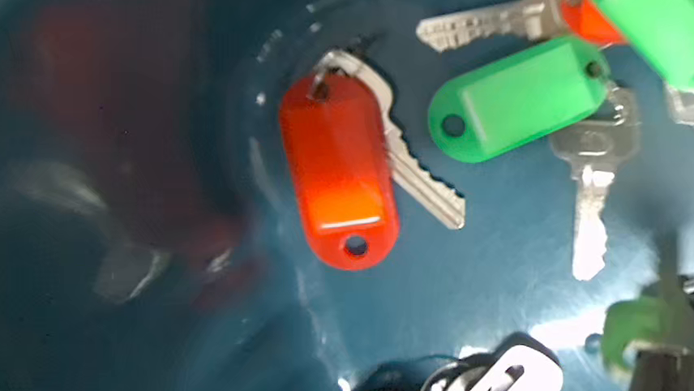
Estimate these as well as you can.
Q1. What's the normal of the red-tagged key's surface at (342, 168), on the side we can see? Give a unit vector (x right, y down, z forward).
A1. [-0.29, 0.34, -0.89]

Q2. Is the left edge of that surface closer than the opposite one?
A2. no

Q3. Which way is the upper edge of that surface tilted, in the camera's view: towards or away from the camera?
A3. towards

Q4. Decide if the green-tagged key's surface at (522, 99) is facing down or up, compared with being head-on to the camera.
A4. down

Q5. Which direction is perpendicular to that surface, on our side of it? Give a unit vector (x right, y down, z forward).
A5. [-0.36, 0.31, -0.88]

